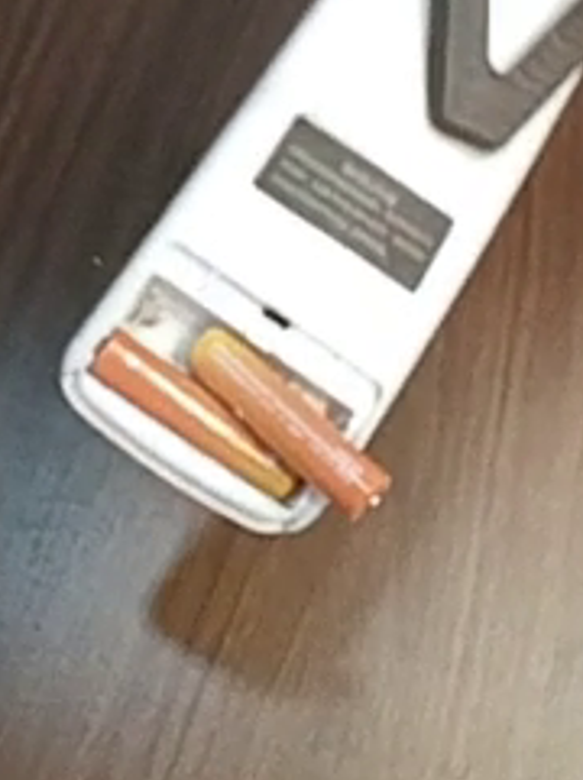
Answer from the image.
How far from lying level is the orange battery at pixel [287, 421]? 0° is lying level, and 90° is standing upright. 7 degrees.
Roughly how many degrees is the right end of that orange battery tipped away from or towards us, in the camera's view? Towards by 2 degrees.
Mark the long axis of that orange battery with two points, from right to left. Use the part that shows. [377, 503] and [198, 339]
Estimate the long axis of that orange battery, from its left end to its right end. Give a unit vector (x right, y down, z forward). (0.73, 0.68, -0.05)
